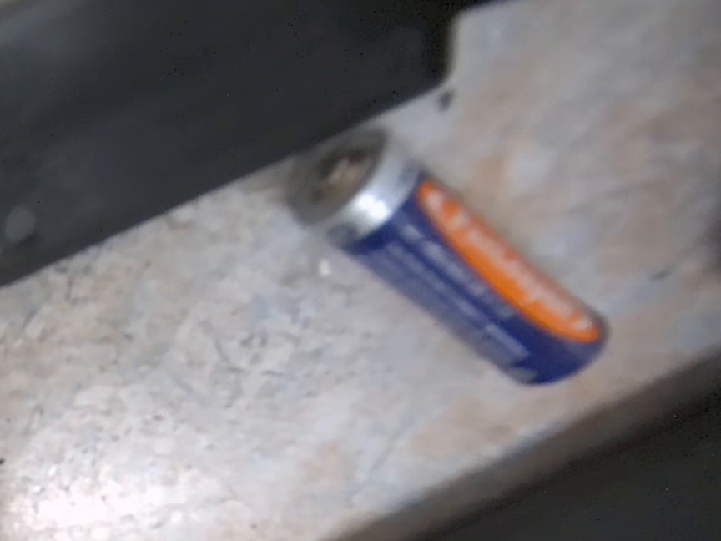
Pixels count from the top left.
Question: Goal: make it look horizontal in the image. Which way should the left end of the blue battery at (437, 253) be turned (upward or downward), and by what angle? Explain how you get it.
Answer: Ends: left (310, 157); right (585, 366)
Result: Turn it 37° downward

